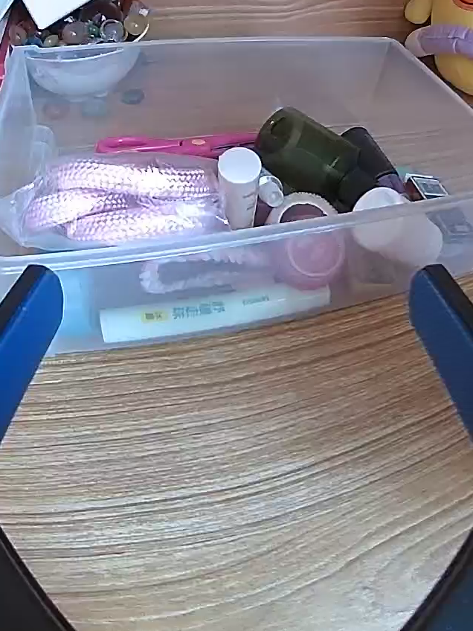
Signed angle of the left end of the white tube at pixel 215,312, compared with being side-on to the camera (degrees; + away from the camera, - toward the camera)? -13
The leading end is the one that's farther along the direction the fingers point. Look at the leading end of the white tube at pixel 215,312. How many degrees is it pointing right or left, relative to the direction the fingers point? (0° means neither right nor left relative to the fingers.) Right by 73 degrees.
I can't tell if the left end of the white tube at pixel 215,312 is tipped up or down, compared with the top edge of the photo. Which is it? Down.
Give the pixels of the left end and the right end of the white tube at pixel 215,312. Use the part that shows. 100,327 and 329,290
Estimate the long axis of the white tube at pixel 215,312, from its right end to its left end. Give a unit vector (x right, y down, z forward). [-0.95, 0.17, -0.25]
